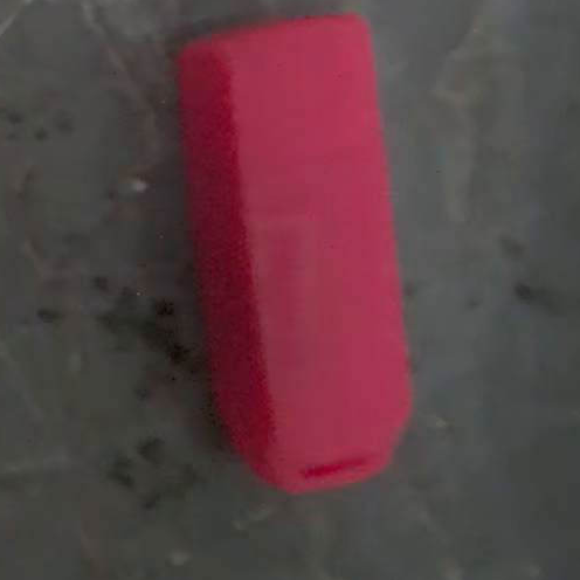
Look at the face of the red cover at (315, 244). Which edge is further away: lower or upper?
the lower edge

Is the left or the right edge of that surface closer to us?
the left edge

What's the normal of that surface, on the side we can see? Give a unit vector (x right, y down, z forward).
(0.69, 0.23, -0.68)

